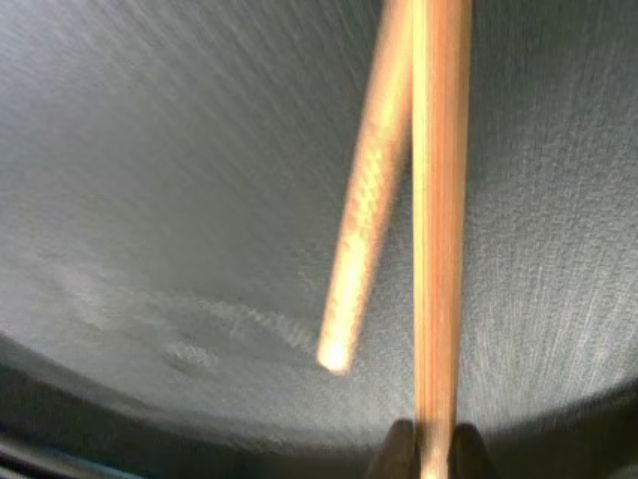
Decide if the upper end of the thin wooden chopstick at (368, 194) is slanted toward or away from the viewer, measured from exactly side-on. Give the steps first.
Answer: Ends: upper (408, 0); lower (331, 372)
Axis, lower to upper (right, down, forward): (0.13, -0.83, -0.55)
Result: Toward.
